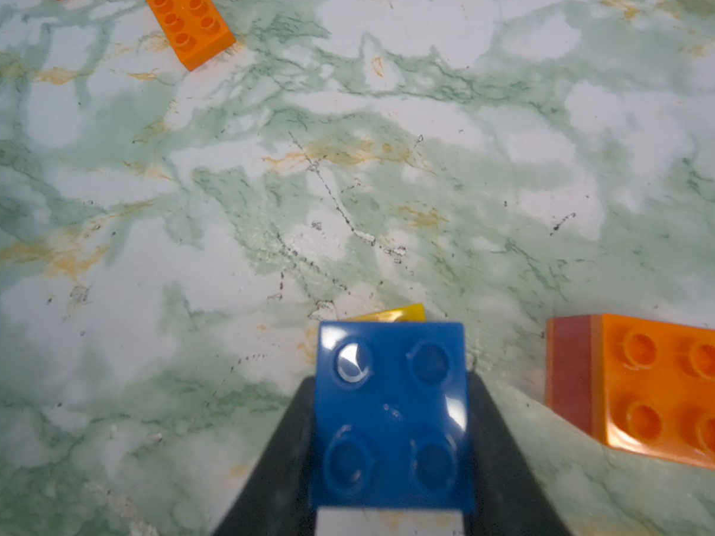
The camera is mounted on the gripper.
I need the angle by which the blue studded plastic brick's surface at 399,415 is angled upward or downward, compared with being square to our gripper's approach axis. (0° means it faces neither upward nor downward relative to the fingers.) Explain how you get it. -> Normal (right, down, forward): x=-0.10, y=-0.11, z=-0.99
Fingers: x=0.04, y=-0.63, z=0.78
Result: upward by 45 degrees
